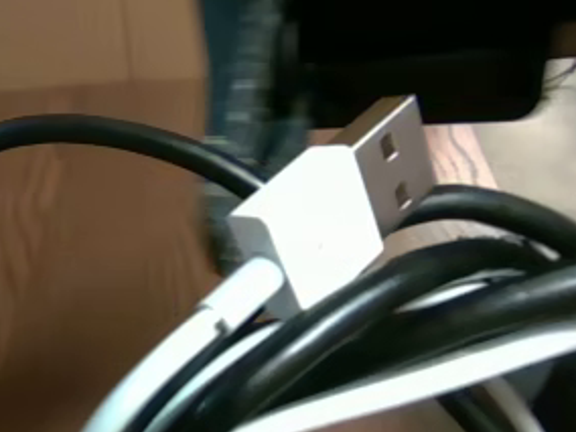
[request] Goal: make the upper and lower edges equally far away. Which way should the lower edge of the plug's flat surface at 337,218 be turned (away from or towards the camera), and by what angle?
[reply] Turn it 12 degrees away from the camera.
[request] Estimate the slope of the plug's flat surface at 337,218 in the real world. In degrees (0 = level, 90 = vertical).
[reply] 51 degrees.
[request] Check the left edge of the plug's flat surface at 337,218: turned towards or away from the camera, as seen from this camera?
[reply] Towards the camera.
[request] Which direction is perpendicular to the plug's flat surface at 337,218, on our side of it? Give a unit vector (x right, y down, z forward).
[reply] x=0.64, y=-0.16, z=-0.75
